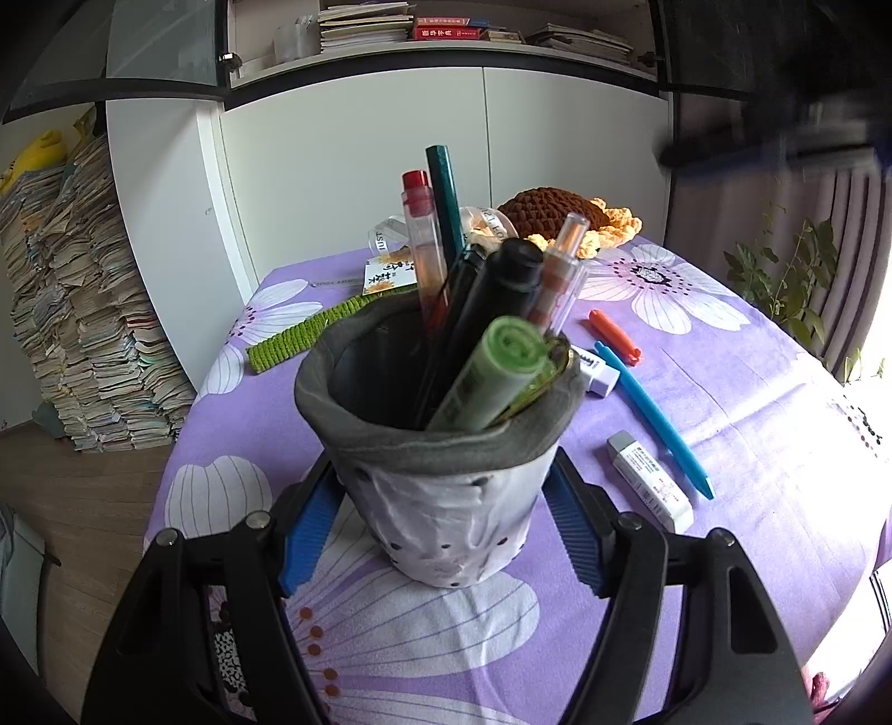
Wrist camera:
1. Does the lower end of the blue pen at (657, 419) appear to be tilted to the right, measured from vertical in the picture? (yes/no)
Yes
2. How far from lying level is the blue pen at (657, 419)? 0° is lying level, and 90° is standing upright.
0°
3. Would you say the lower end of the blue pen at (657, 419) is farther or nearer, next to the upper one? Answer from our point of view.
Nearer
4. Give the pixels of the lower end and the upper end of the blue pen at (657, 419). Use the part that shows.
(711, 499) and (596, 342)
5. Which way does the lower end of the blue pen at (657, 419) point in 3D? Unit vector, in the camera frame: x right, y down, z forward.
[0.16, 0.60, -0.79]
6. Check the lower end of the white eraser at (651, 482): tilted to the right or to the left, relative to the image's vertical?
To the right
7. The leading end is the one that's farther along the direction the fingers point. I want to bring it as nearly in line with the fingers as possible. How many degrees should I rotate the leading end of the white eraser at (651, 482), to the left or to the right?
Turn it to the right by 24°
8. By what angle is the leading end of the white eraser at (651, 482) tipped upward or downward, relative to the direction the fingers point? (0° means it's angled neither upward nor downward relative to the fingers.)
Upward by 25°
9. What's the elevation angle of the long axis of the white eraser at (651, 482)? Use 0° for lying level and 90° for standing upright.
4°
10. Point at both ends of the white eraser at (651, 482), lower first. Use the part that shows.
(687, 529) and (612, 435)
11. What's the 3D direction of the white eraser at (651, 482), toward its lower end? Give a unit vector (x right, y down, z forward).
[0.38, 0.60, -0.70]
